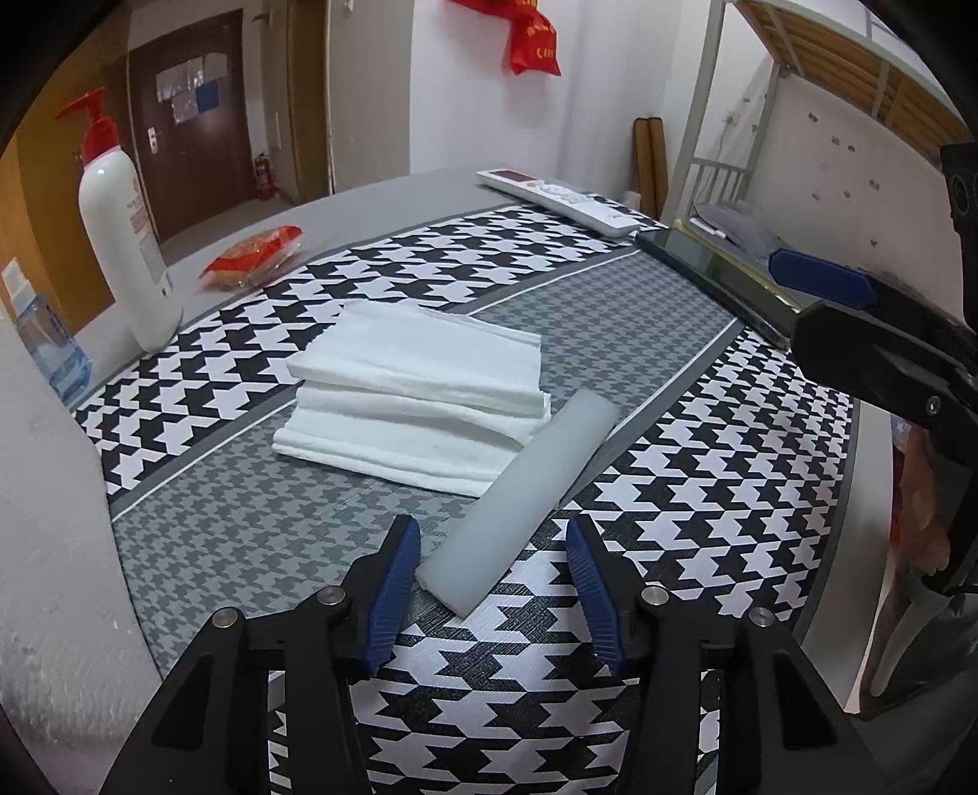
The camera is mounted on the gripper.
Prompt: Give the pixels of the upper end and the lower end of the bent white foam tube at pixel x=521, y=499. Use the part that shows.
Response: x=603, y=395 and x=435, y=598

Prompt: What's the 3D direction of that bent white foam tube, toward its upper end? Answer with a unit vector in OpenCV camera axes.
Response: x=0.62, y=-0.57, z=0.54

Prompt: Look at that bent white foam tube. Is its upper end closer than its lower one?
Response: no

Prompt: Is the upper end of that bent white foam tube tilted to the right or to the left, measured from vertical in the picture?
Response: right

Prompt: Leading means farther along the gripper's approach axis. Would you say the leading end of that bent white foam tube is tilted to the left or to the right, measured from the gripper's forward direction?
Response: right

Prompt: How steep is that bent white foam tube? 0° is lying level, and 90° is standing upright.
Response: 0°

